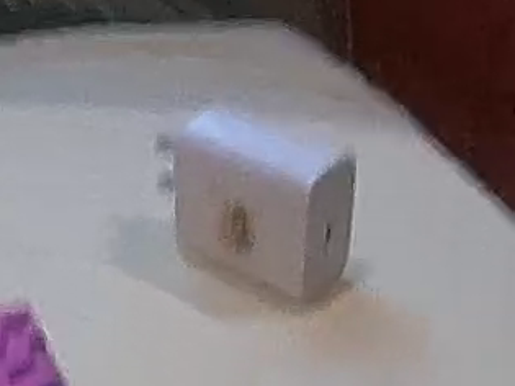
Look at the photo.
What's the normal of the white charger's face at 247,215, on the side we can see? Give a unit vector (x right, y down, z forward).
x=-0.50, y=0.37, z=-0.78
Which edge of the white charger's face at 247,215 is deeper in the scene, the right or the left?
The left edge.
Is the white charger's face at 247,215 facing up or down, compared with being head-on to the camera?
Down.
